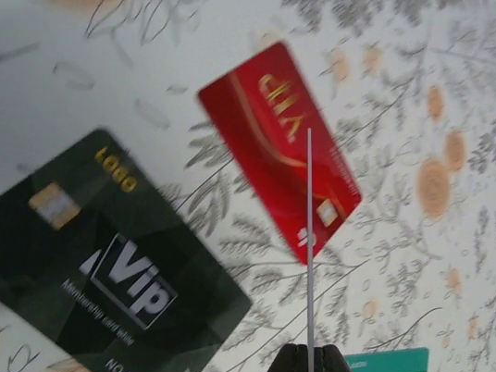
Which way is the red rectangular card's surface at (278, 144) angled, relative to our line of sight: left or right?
right
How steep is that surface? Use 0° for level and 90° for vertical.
1°
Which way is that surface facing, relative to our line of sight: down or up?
up
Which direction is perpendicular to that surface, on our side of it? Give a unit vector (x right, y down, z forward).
(0.56, -0.08, -0.83)
